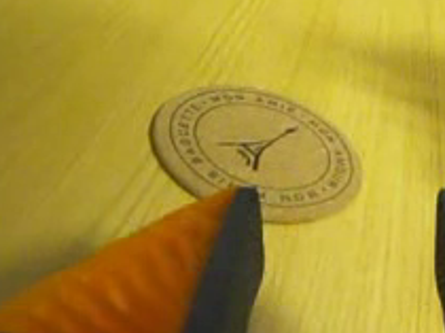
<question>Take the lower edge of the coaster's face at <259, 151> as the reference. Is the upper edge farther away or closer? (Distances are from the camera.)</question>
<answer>Farther away.</answer>
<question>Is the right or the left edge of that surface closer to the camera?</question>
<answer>The left edge.</answer>
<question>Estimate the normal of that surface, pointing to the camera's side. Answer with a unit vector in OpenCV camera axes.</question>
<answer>x=0.26, y=-0.67, z=-0.69</answer>
